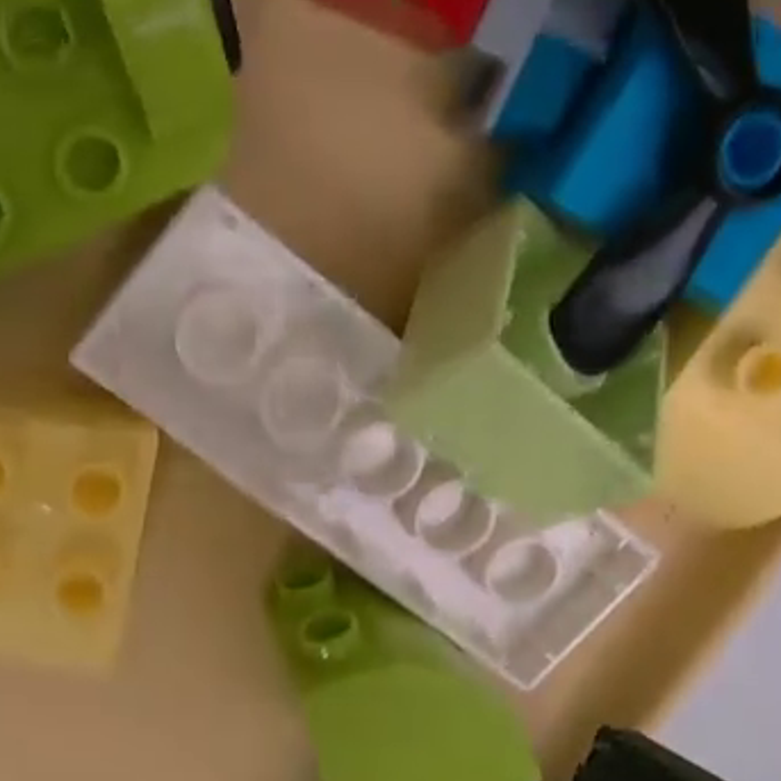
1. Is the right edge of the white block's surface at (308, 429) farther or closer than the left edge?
Farther
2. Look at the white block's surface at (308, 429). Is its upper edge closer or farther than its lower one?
Closer
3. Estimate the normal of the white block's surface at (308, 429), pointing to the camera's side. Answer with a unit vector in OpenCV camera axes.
(0.29, 0.26, -0.92)
